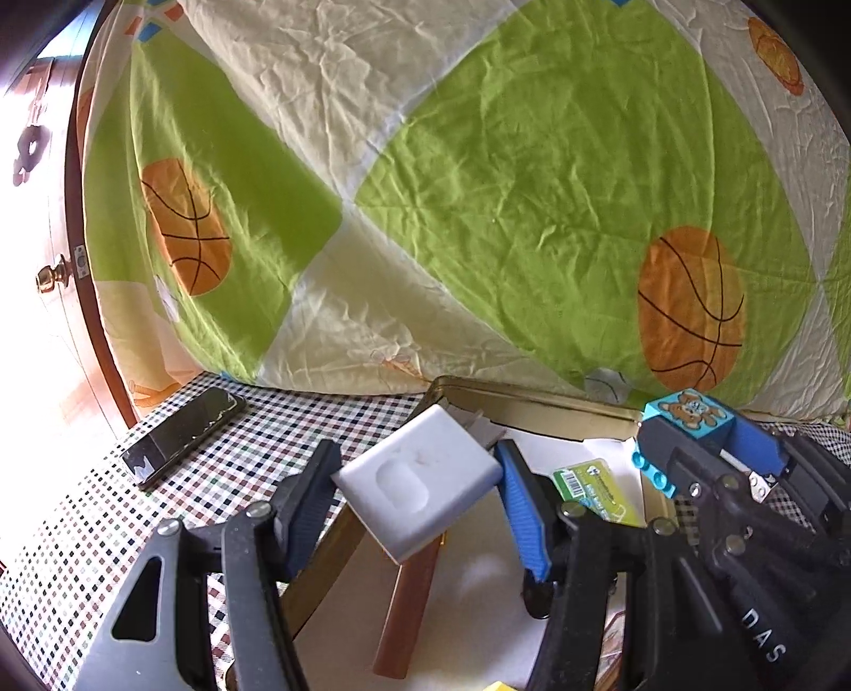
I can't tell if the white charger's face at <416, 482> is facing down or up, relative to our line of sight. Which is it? Up.
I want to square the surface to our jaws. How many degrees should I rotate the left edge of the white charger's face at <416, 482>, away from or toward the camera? Turn it away from the camera by 1°.
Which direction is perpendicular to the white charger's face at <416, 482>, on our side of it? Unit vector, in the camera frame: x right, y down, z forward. (0.05, -0.67, -0.75)
